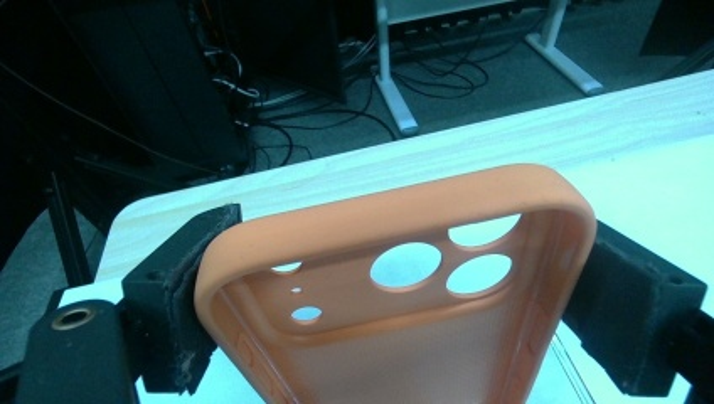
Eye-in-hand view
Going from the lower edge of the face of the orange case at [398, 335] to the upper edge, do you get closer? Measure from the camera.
Yes
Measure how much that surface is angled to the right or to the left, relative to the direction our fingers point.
6° right
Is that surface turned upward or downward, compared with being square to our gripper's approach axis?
Down
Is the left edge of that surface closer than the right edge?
Yes
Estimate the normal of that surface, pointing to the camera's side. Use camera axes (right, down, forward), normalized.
x=0.11, y=0.57, z=-0.82
